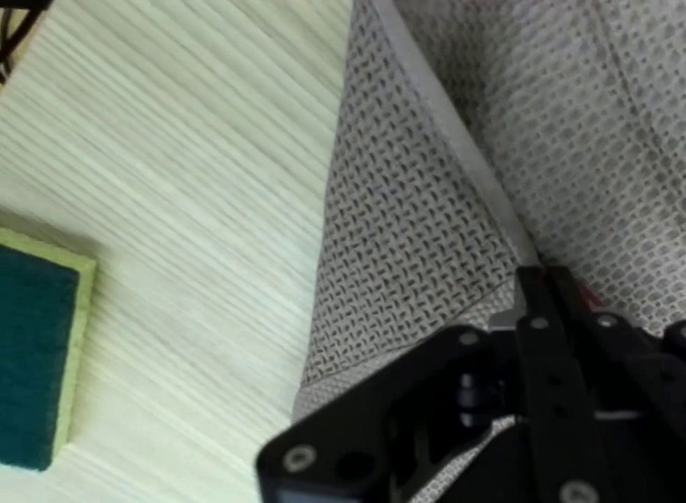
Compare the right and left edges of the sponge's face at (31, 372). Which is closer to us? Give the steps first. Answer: Normal (right, down, forward): (-0.16, 0.40, -0.90)
Result: Right
